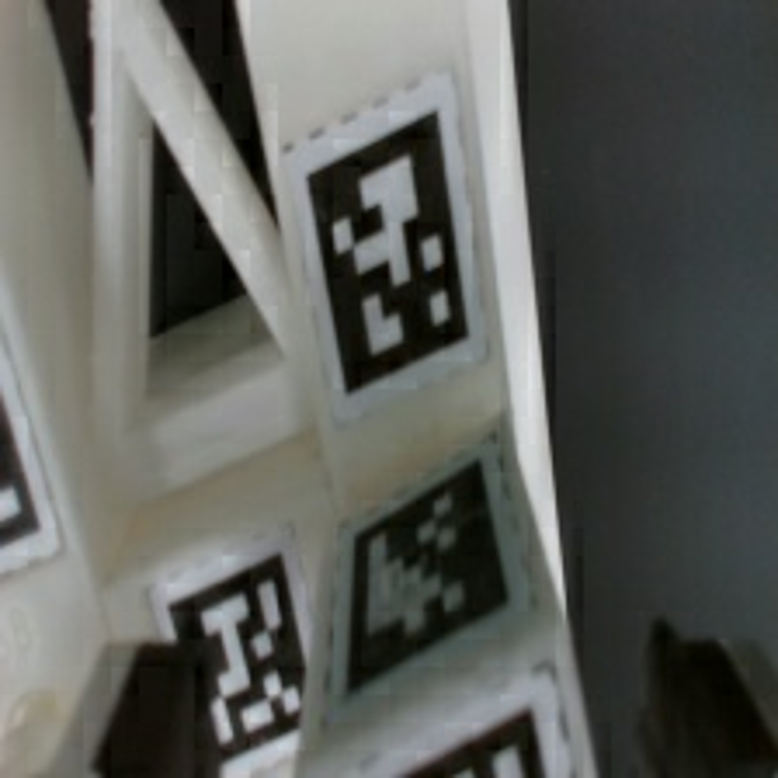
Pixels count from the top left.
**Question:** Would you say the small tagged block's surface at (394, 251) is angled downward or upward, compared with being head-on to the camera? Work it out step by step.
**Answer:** Normal (right, down, forward): (0.03, 0.33, -0.94)
Result: down

